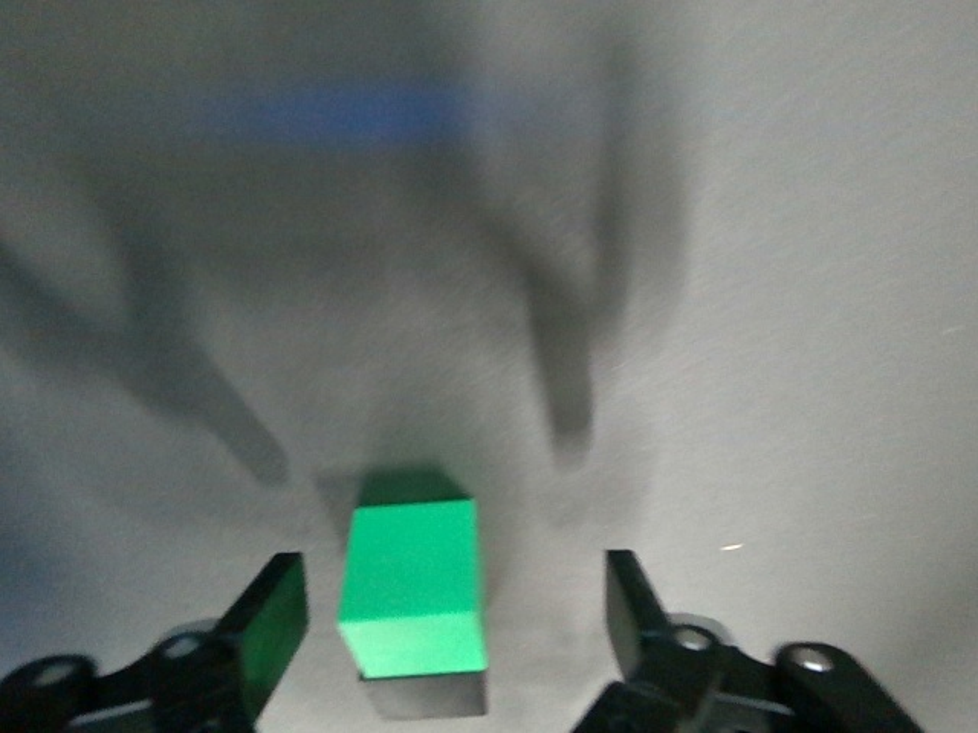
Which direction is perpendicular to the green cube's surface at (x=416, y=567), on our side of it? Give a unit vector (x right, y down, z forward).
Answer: [-0.07, -0.80, -0.59]
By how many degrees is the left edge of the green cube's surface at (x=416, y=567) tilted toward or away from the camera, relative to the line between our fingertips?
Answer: away from the camera by 3 degrees
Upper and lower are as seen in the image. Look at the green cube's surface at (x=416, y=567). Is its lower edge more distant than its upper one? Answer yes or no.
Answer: no
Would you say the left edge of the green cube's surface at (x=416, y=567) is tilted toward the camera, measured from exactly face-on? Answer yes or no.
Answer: no
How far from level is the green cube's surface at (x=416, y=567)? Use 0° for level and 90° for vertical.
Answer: 86 degrees
